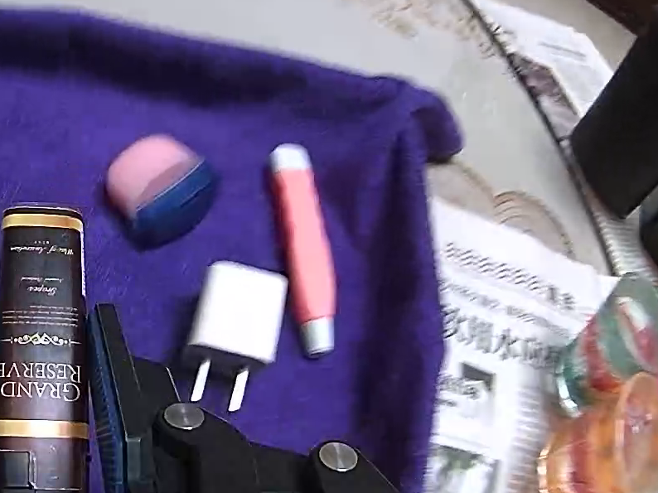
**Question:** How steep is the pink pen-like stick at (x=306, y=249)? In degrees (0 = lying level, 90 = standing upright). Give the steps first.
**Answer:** Ends: upper (x=285, y=144); lower (x=319, y=356)
Axis, lower to upper (right, down, forward): x=-0.18, y=-0.88, z=0.43
Up: x=0.37, y=-0.52, z=-0.77
Result: 3°

